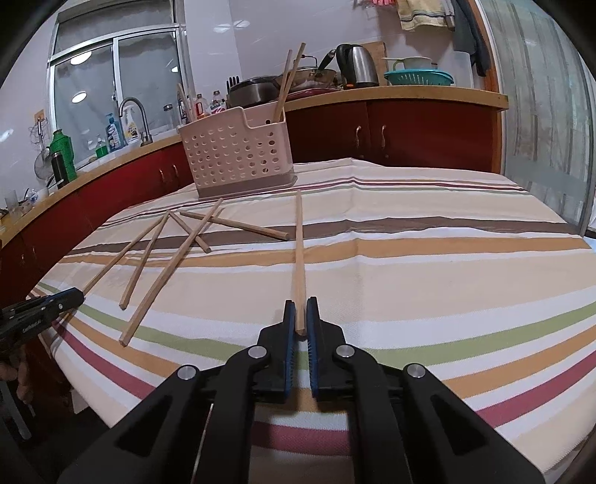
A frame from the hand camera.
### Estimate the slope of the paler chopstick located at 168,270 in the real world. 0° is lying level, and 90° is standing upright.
1°

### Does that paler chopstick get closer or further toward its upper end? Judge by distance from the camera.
further

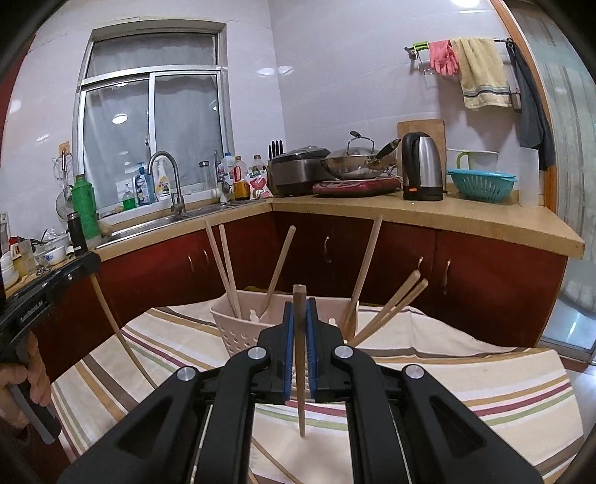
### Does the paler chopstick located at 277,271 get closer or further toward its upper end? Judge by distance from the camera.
closer

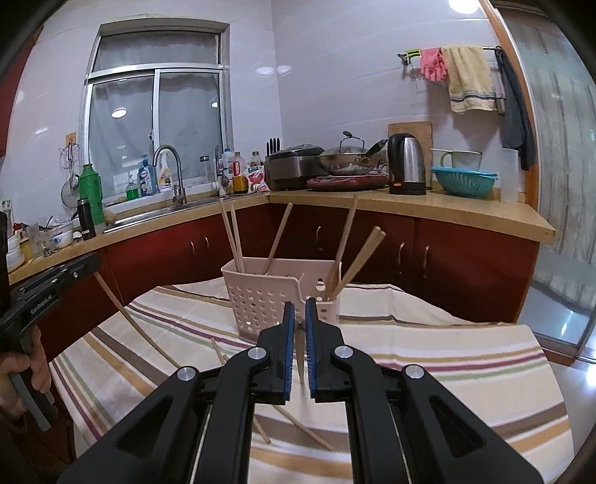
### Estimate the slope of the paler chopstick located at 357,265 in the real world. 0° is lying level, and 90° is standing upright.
57°

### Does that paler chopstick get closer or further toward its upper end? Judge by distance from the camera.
closer

